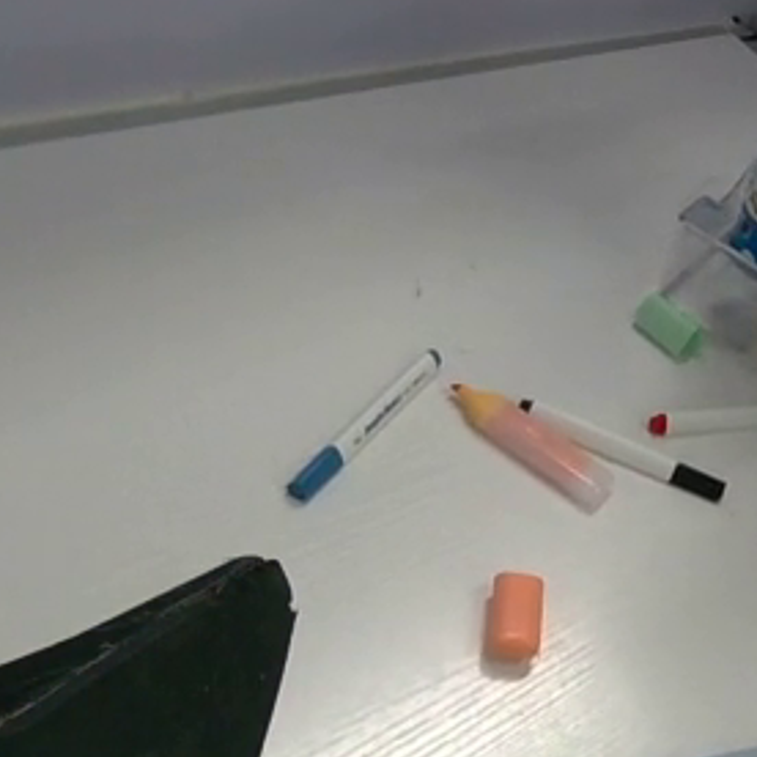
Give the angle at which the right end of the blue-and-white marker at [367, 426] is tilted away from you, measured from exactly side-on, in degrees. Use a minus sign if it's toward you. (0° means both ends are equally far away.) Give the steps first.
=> Ends: right [440, 355]; left [293, 498]
Axis, left to right (right, down, forward): (0.54, -0.52, 0.66)
Result: 40
